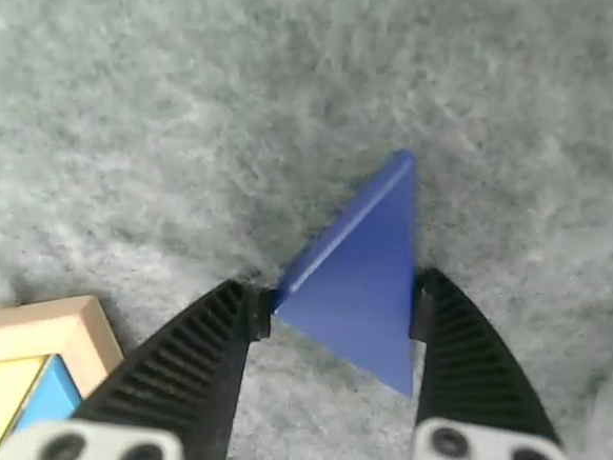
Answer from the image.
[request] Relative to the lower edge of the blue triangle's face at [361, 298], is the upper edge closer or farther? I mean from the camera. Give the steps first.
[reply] Normal (right, down, forward): x=0.00, y=0.48, z=-0.87
Result: closer
